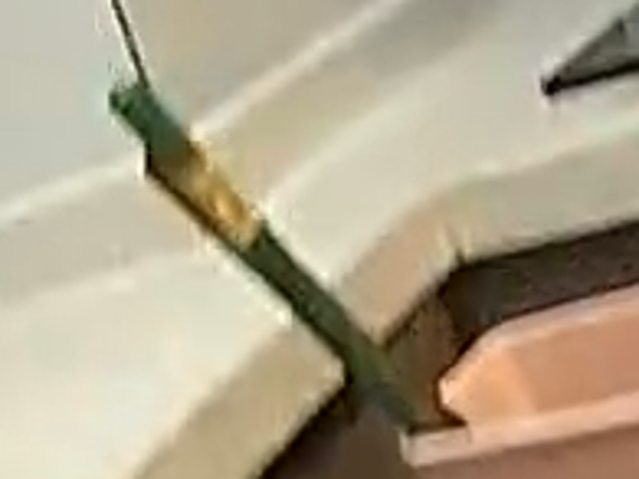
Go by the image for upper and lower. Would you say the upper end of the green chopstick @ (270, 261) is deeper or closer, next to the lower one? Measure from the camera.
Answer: closer
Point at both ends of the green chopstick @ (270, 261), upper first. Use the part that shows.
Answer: (111, 88) and (433, 431)
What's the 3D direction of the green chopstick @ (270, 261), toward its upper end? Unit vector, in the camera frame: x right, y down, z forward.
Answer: x=-0.64, y=-0.67, z=-0.39
